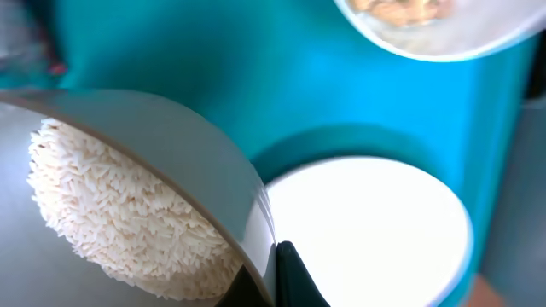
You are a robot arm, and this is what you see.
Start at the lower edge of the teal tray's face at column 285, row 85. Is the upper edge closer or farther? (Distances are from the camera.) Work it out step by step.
Normal (right, down, forward): (0.01, 0.42, -0.91)
Result: Closer.
